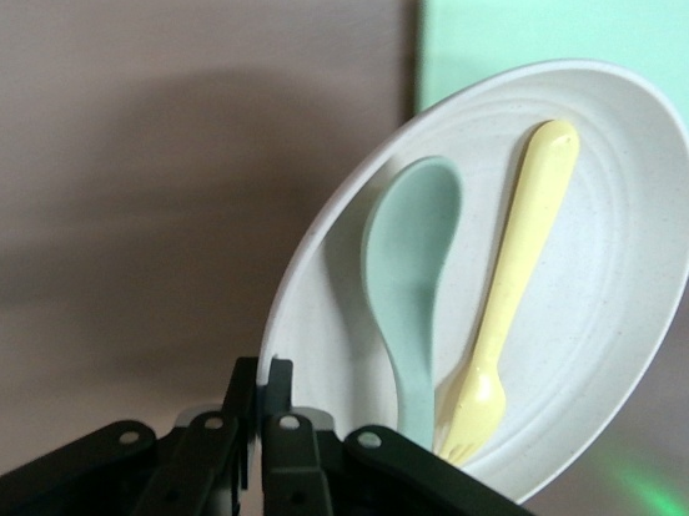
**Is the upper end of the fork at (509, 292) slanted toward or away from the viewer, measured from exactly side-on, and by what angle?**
Toward by 15 degrees.

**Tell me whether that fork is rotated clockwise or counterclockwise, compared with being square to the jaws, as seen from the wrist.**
CW.

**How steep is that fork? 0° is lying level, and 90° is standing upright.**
6 degrees.

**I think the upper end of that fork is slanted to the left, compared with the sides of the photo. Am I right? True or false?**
False.

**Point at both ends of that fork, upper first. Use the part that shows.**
(557, 119) and (458, 466)

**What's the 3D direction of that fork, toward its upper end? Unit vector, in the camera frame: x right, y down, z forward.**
[0.20, -0.95, -0.24]

